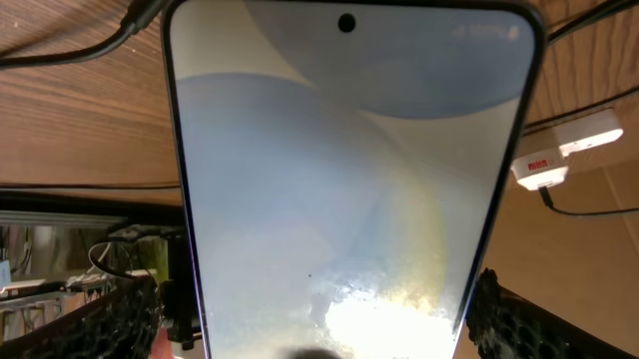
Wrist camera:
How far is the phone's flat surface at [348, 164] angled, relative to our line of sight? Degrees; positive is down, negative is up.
21

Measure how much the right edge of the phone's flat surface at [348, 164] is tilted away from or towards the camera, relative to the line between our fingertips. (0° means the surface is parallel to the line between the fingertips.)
5 degrees towards the camera

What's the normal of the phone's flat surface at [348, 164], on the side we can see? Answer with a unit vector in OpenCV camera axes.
[-0.09, 0.40, -0.91]

